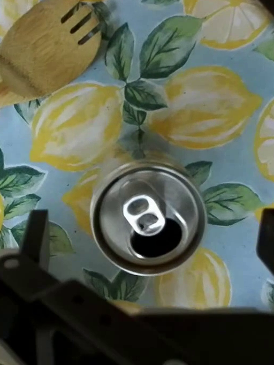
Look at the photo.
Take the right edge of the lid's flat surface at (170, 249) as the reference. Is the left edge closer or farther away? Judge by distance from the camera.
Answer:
closer
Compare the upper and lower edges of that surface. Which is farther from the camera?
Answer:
the lower edge
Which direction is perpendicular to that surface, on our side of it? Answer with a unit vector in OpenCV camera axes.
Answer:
(0.10, 0.23, -0.97)
